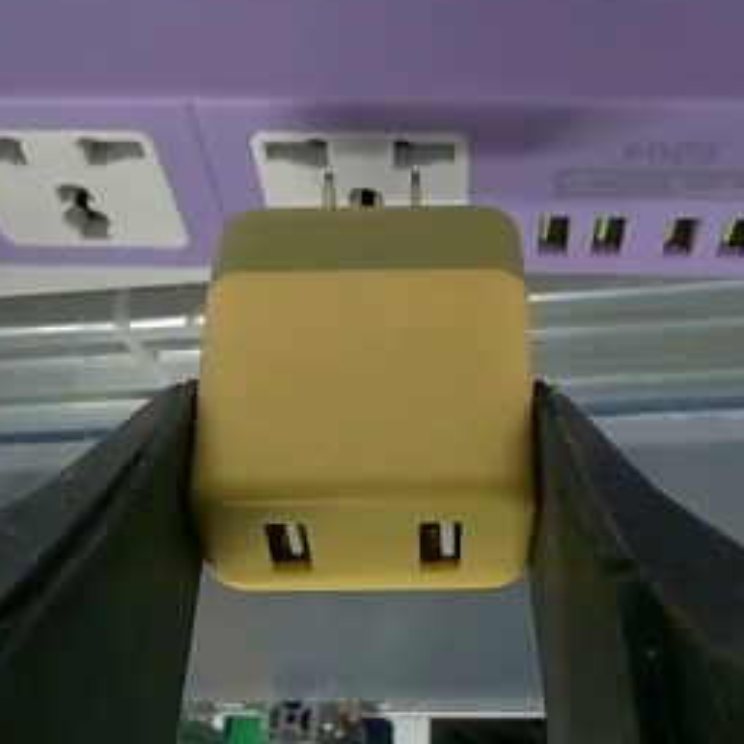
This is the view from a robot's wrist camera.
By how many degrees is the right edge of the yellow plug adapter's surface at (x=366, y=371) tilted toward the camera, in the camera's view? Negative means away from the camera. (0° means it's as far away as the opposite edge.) 3
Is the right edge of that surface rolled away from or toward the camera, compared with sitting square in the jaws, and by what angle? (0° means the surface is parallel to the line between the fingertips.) 0°
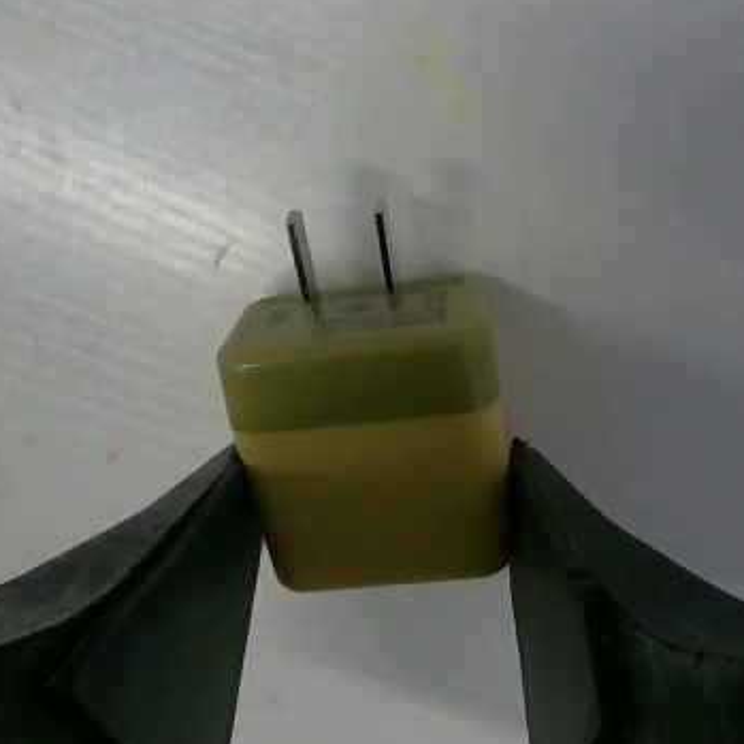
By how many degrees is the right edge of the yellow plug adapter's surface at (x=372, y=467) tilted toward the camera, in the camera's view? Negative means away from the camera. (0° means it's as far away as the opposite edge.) 6
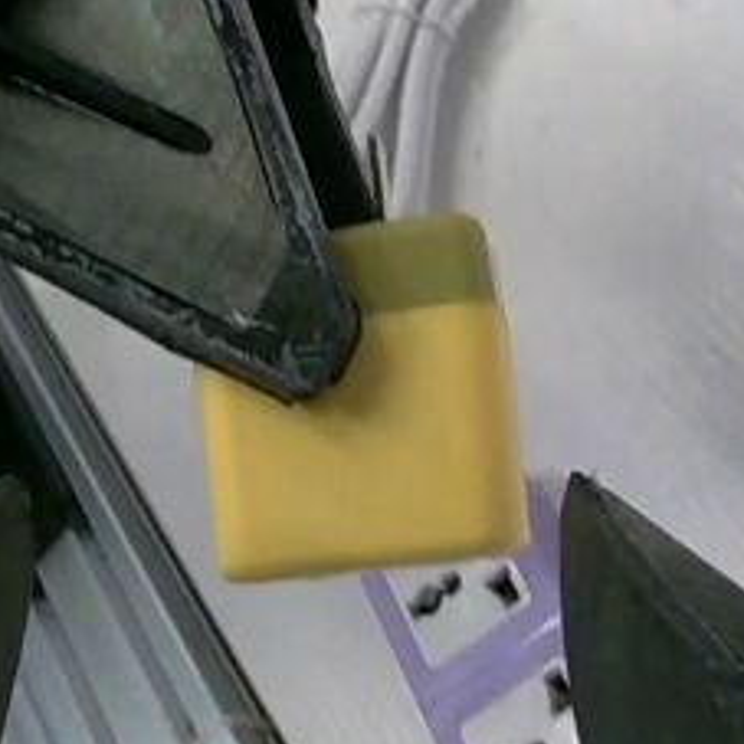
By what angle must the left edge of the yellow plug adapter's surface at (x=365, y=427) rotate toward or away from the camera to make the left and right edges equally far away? turn it toward the camera by 10°
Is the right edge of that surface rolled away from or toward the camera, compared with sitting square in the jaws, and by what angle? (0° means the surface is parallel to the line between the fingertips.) toward by 11°
